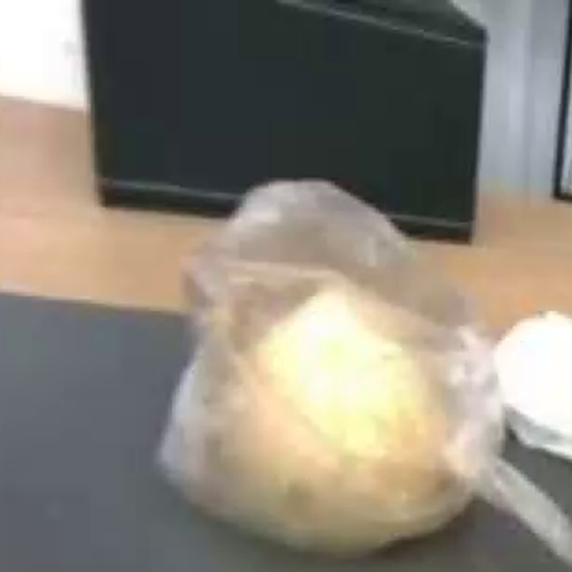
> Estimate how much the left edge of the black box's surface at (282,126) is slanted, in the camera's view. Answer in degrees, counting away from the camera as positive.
-9
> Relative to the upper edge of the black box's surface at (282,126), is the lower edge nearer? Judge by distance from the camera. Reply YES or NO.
NO
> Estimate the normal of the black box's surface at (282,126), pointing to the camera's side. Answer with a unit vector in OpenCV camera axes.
x=0.16, y=0.34, z=-0.93
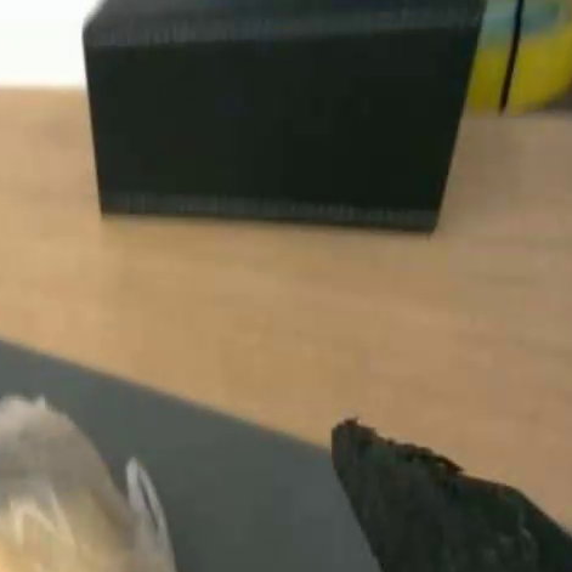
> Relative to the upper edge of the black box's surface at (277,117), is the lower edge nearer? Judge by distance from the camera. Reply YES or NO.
NO
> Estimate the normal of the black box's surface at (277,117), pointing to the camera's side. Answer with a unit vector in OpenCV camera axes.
x=-0.11, y=0.55, z=-0.83
